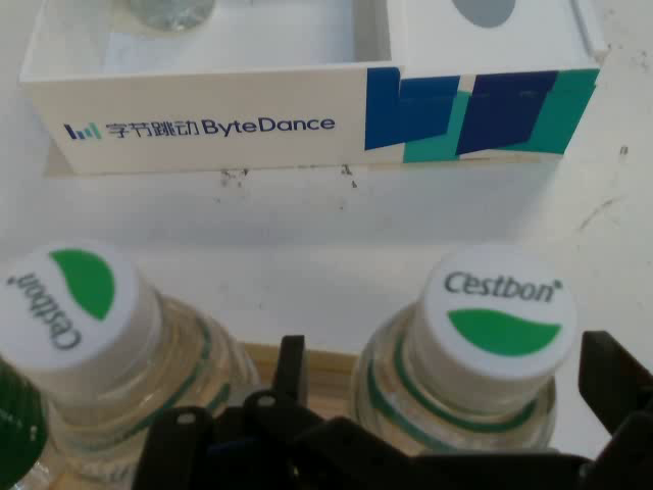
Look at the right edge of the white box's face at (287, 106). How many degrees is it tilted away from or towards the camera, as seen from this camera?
2 degrees towards
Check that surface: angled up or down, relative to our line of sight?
Down
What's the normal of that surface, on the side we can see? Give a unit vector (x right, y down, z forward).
(0.01, 0.87, -0.49)
